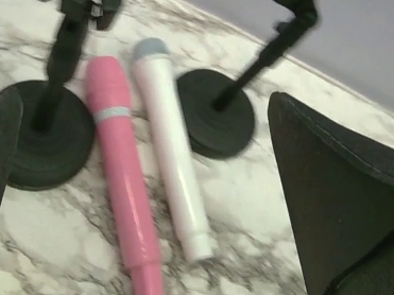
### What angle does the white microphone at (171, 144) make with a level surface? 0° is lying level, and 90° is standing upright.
4 degrees.

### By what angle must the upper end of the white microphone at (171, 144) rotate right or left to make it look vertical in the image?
Turn it 13 degrees right.

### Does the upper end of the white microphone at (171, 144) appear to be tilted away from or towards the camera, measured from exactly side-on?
Away.

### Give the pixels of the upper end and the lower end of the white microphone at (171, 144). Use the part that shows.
(146, 38) and (199, 260)

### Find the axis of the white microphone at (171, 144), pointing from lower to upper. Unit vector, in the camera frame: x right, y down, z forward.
x=-0.25, y=-0.93, z=0.27

